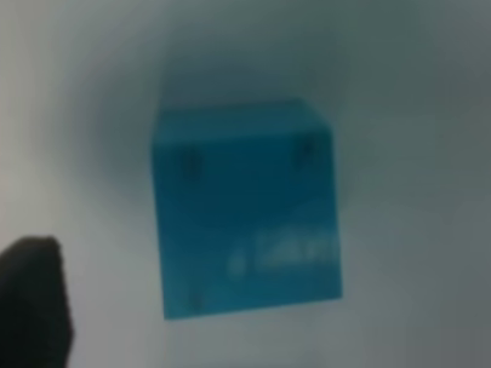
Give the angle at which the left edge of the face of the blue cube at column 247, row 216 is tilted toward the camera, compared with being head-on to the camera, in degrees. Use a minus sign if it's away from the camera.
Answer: 7
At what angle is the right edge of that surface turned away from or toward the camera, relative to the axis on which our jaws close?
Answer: Away by 7 deg.
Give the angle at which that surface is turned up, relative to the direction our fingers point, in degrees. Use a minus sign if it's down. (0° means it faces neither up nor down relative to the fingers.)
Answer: 16
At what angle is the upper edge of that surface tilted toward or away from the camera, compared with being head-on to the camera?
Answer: Toward by 18 deg.
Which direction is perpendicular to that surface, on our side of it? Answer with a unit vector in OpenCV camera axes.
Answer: [0.11, 0.26, -0.96]
